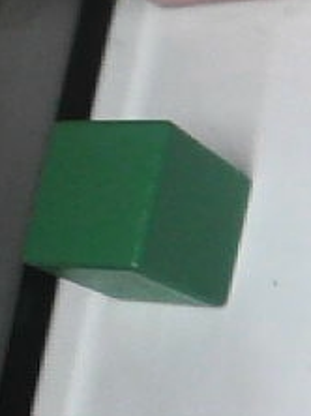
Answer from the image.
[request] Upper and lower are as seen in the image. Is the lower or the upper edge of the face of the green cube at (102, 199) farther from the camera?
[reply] The upper edge
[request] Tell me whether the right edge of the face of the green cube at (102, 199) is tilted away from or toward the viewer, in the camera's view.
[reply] Toward the viewer
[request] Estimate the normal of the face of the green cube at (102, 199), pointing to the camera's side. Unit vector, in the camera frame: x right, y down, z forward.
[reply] x=-0.54, y=-0.36, z=-0.76
